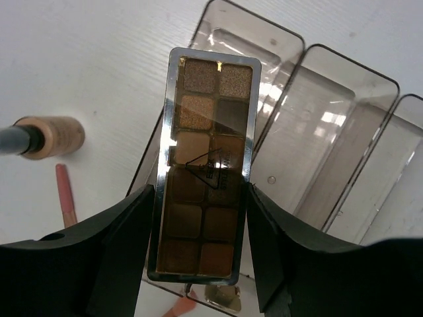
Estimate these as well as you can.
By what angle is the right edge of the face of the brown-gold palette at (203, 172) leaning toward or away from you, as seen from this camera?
away from me by 3°
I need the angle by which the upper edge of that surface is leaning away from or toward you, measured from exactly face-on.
toward me by 3°
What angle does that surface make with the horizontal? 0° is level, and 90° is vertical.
10°
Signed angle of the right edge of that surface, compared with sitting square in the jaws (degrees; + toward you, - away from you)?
-5
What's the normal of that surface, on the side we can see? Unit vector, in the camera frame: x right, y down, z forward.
x=0.08, y=0.00, z=-1.00
